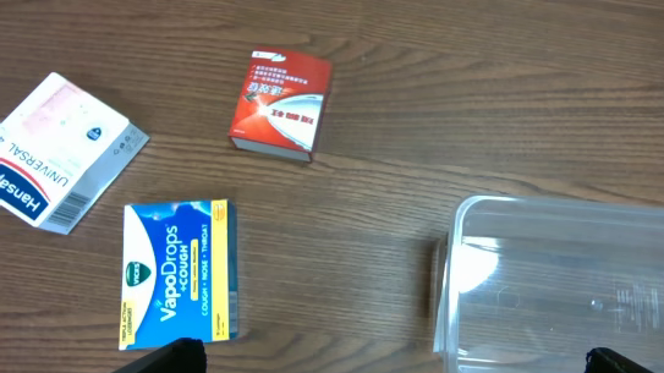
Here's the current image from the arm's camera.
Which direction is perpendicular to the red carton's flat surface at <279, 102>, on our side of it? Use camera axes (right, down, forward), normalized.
(-0.04, -0.24, -0.97)

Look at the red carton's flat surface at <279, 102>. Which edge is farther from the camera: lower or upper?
the upper edge

